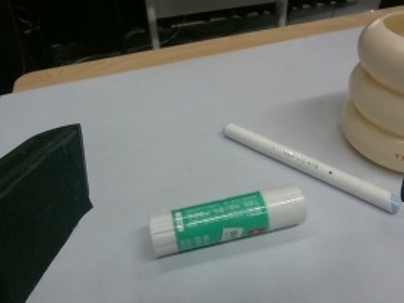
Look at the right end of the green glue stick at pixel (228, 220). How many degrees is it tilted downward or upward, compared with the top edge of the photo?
14 degrees upward
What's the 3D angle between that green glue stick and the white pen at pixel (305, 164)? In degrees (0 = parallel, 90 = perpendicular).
53 degrees
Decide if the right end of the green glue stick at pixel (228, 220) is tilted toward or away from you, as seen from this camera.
Away from me
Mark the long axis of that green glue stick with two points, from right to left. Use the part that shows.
(304, 201) and (151, 238)
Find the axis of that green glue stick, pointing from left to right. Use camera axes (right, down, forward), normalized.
(0.97, -0.20, 0.11)
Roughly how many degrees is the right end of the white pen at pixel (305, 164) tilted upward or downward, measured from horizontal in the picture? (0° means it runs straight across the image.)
24 degrees downward
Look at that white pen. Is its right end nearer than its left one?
Yes
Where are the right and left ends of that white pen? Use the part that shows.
(399, 206) and (224, 127)
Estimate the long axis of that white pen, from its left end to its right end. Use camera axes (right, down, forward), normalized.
(0.75, 0.39, -0.52)
